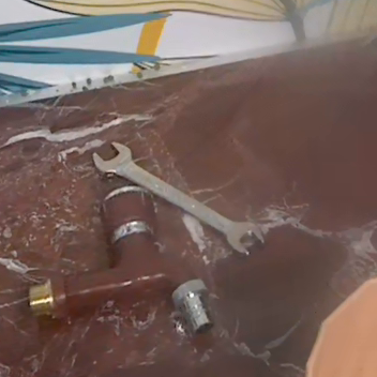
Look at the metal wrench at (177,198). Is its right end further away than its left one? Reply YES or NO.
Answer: NO
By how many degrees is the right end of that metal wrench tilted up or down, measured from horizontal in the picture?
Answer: 31 deg down
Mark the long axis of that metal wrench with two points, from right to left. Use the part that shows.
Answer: (258,246) and (97,150)
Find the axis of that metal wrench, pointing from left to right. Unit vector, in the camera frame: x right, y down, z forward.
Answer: [0.81, 0.45, -0.37]
